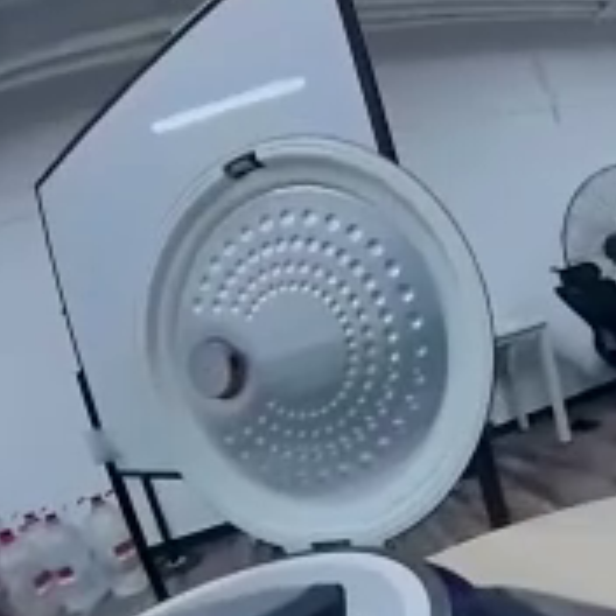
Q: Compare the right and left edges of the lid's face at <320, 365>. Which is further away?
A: the left edge
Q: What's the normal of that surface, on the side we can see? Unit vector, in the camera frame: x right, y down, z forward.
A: x=-0.51, y=0.05, z=-0.86
